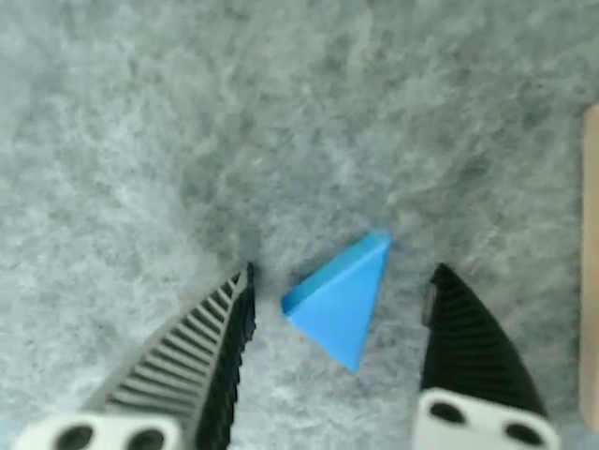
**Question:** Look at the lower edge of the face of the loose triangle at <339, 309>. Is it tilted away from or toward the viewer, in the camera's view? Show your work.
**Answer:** Normal (right, down, forward): [0.17, 0.50, -0.85]
Result: Away.

